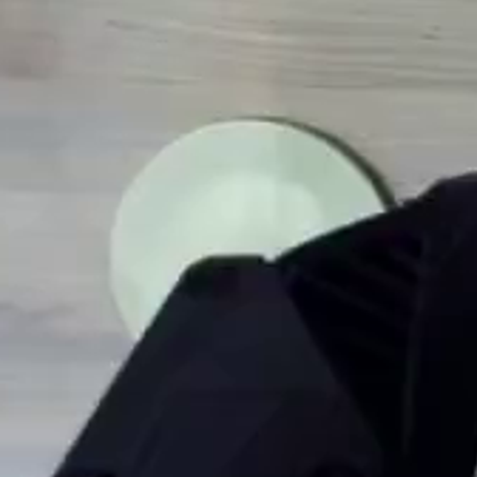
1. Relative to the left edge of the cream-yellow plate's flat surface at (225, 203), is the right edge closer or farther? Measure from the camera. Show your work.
Normal (right, down, forward): (-0.51, 0.20, -0.84)
Result: closer
